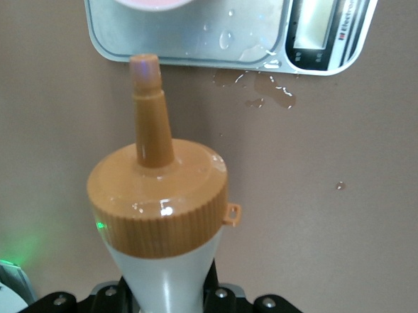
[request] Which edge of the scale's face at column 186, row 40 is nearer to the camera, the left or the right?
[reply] the right edge
